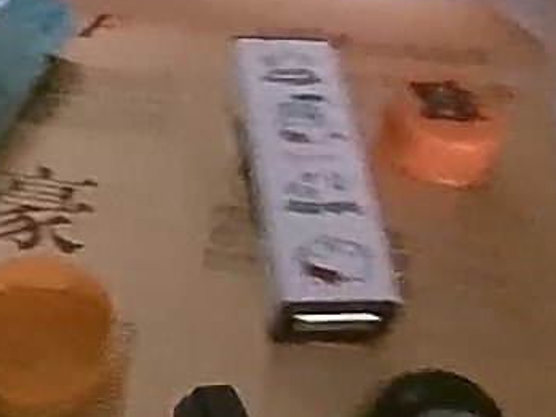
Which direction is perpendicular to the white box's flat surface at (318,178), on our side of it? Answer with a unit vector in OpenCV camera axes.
x=0.17, y=-0.65, z=-0.74
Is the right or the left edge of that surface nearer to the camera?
The left edge.
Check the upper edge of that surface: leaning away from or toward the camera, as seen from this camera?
Away from the camera.
